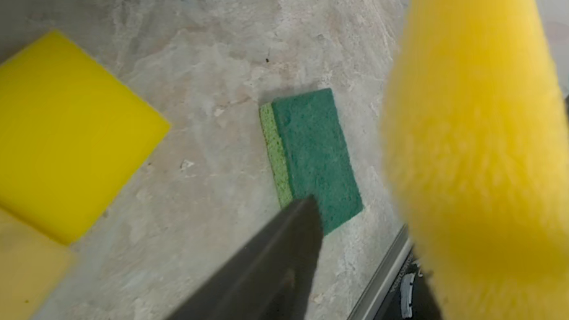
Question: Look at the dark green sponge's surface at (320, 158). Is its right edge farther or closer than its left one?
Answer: farther

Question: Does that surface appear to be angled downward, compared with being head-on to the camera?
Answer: no

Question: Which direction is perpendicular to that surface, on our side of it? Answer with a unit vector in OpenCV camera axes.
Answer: (0.64, -0.22, -0.74)

